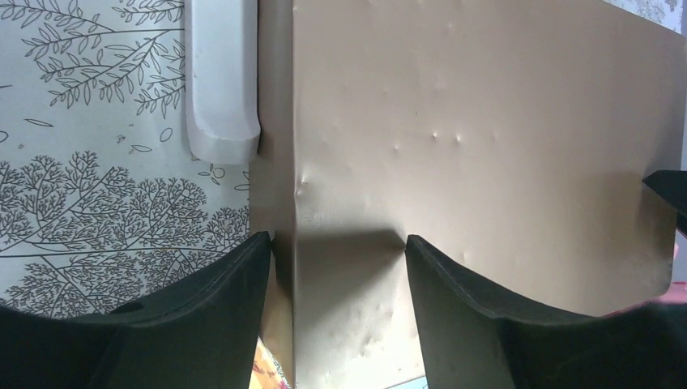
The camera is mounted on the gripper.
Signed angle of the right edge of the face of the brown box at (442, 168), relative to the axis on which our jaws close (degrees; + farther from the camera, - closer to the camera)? 27
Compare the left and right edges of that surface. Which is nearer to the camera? left
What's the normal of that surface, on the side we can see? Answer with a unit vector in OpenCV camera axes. (0.45, 0.03, -0.89)
